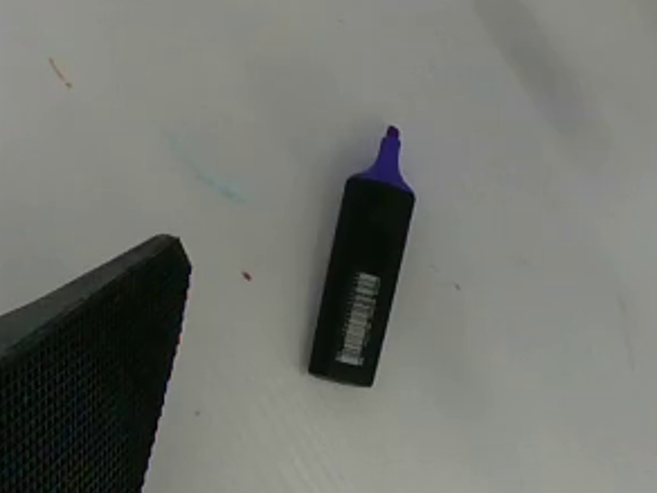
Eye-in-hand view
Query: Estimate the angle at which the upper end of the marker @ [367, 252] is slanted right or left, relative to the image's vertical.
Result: right by 12 deg
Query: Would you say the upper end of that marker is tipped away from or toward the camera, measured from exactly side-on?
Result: away
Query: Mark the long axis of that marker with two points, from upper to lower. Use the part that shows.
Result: [394, 127] and [339, 382]
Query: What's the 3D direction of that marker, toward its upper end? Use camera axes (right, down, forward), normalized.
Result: (0.21, -0.94, 0.28)
